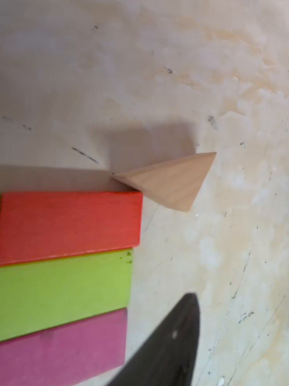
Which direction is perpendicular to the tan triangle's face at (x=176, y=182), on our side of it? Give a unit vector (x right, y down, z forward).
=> (0.32, 0.06, -0.94)
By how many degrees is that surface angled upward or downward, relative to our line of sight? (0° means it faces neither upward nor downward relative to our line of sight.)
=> 2 deg down
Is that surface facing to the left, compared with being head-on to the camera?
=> no
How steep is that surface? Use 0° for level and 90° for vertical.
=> 1 deg
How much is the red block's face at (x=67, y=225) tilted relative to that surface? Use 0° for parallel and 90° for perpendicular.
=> 0 deg
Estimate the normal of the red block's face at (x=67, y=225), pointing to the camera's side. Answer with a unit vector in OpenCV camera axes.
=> (0.33, 0.06, -0.94)
